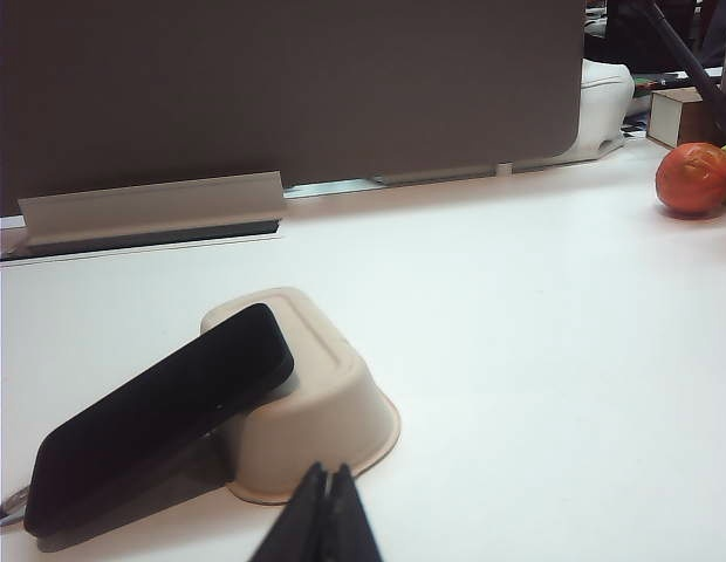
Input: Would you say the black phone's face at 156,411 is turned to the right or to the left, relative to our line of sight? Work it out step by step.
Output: Normal (right, down, forward): [-0.41, -0.70, -0.59]
Result: Left.
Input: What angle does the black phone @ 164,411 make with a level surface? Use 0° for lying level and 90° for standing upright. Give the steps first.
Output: Ends: right 283,326; left 17,516
Axis, left to right (right, down, forward): [0.81, -0.58, 0.12]
Up: [-0.12, -0.88, -0.45]
Result: 21 degrees.
